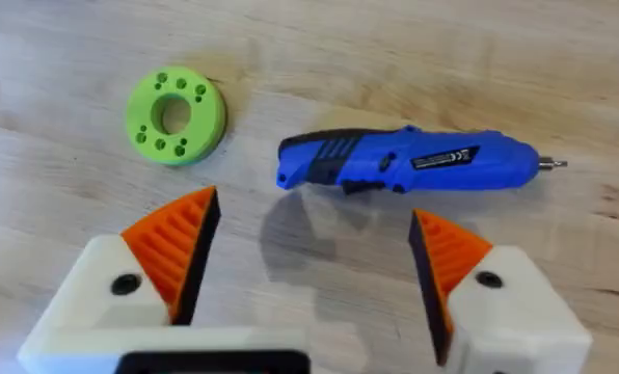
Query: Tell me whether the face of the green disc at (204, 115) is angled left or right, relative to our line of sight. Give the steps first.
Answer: Normal (right, down, forward): x=-0.10, y=-0.05, z=-0.99
Result: left
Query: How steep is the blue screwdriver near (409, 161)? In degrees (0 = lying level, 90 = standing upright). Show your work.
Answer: Ends: left (277, 159); right (567, 163)
Axis, right to left (right, down, forward): x=-0.99, y=-0.03, z=0.16
Up: x=-0.11, y=-0.05, z=-0.99
Result: 3 deg
